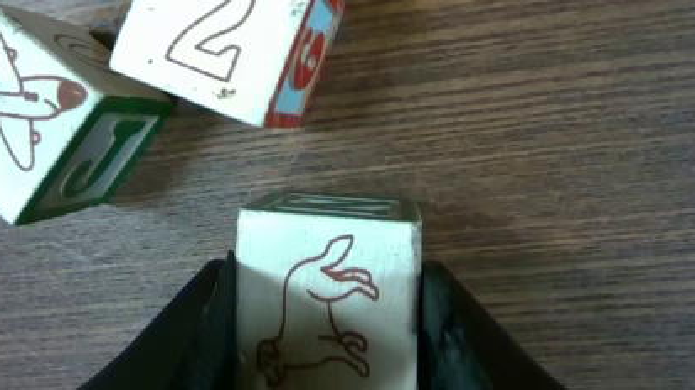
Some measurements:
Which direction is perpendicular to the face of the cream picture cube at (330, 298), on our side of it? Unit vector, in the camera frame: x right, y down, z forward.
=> x=-0.08, y=0.15, z=-0.99
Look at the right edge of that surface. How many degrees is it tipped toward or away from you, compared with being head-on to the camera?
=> toward me by 7°
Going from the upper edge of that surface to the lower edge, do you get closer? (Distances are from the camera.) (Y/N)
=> N
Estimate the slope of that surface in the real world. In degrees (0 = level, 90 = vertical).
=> 3°
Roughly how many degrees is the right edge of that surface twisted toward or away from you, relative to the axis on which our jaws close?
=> toward me by 7°
